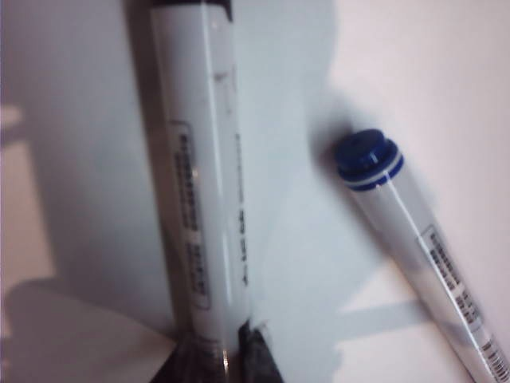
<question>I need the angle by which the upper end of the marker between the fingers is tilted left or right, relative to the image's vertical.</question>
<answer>left by 5 degrees</answer>
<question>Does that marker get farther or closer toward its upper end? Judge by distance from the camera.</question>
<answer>closer</answer>
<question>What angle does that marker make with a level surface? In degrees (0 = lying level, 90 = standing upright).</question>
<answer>5 degrees</answer>
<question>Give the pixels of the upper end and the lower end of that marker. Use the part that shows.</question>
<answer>(191, 0) and (227, 382)</answer>
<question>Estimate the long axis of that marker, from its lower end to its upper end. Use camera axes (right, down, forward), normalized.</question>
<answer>(-0.05, -0.96, -0.28)</answer>
